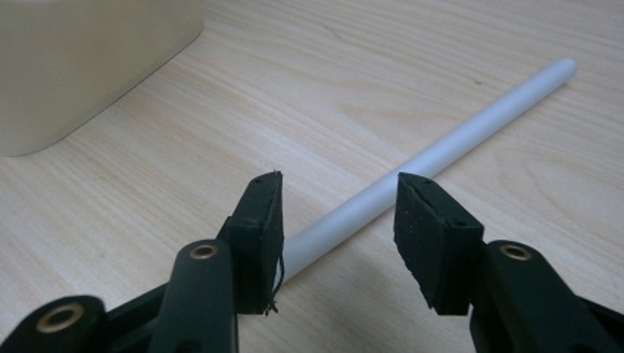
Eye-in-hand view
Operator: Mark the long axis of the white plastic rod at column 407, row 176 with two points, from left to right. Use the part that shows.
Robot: column 276, row 266 and column 575, row 61
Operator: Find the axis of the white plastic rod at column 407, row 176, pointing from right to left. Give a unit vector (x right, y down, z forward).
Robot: [-0.82, 0.50, -0.30]
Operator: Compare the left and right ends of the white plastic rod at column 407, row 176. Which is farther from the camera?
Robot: The right end
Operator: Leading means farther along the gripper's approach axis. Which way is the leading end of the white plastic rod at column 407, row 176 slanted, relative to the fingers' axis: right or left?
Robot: Right
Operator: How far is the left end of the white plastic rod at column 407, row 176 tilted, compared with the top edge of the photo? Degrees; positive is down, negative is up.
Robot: 34
